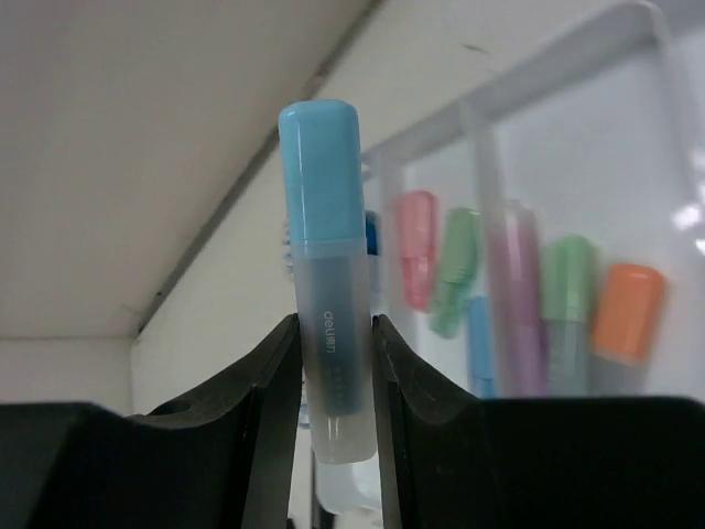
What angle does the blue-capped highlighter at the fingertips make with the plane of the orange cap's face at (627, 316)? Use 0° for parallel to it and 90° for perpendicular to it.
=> 14°
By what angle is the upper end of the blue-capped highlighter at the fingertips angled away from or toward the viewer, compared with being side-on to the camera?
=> toward by 11°
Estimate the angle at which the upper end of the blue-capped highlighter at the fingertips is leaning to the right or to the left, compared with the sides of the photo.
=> left by 5°
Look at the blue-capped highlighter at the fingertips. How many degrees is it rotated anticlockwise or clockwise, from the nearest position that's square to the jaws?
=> anticlockwise by 5°
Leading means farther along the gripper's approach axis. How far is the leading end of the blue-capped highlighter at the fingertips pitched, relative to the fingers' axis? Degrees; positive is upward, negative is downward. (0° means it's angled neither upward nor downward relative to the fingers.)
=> 48
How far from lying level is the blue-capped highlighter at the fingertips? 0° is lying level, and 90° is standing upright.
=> 17°
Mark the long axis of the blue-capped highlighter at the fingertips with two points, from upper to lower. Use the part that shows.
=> (315, 100) and (347, 462)
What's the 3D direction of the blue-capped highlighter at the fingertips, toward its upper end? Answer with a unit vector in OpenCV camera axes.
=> (-0.08, -0.99, -0.13)
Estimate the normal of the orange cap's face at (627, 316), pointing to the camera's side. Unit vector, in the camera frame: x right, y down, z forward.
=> (-0.63, -0.10, -0.77)
